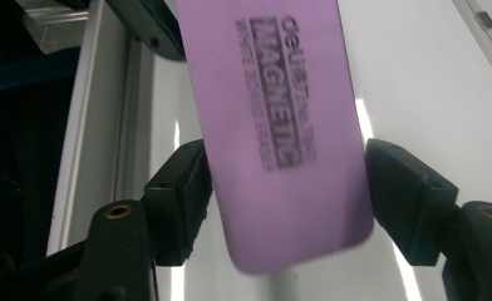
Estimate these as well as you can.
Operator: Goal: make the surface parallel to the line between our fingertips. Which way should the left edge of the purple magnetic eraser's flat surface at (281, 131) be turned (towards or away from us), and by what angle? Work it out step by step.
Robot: Normal (right, down, forward): x=0.05, y=0.04, z=-1.00
Line between the fingertips: x=1.00, y=0.01, z=-0.06
Result: Turn it away from us by 7°.
